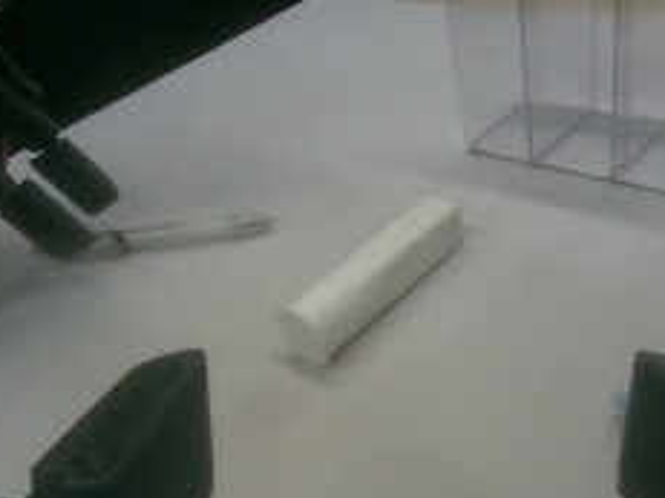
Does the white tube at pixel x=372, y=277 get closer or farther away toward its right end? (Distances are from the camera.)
Farther away
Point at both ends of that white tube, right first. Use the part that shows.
x=455, y=205 and x=290, y=347
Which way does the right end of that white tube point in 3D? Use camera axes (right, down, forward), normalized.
(0.67, -0.52, 0.53)
